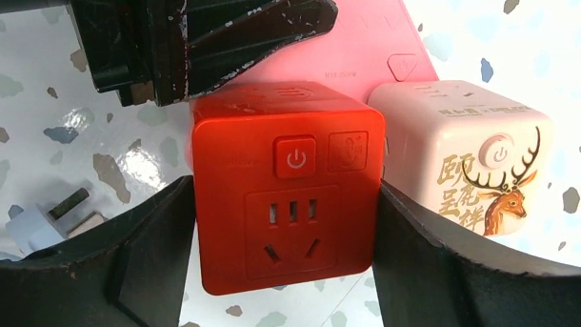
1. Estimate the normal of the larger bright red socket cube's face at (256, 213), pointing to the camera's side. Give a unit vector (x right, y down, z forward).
(0.23, 0.35, -0.91)
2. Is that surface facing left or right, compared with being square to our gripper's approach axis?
right
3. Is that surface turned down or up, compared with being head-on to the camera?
down
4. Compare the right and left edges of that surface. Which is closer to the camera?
left
